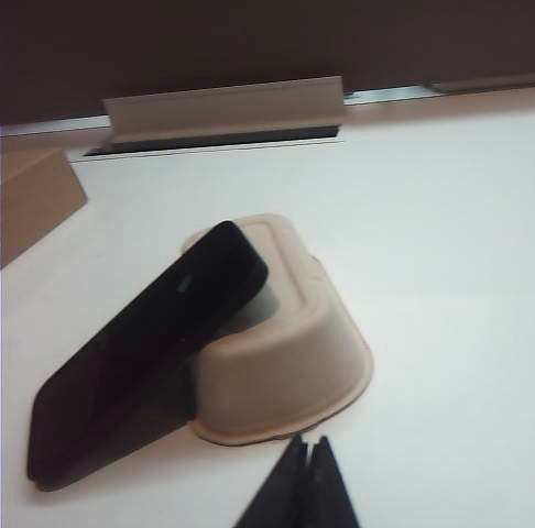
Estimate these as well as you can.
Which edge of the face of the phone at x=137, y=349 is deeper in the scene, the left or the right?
left

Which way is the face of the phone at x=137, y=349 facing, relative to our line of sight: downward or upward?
up

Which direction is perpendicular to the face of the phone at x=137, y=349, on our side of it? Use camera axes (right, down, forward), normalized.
(-0.62, -0.60, -0.50)

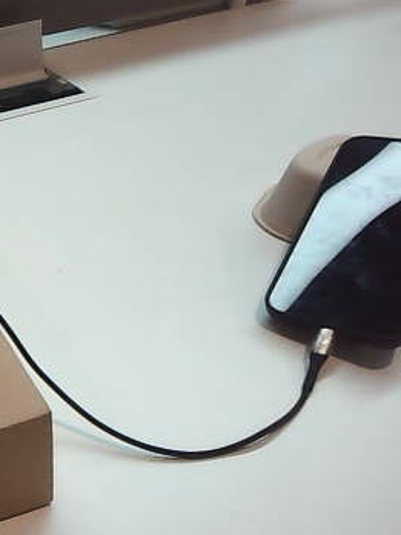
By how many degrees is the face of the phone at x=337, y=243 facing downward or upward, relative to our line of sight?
up by 39°

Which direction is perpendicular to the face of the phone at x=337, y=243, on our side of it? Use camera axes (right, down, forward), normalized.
(-0.13, -0.61, -0.78)

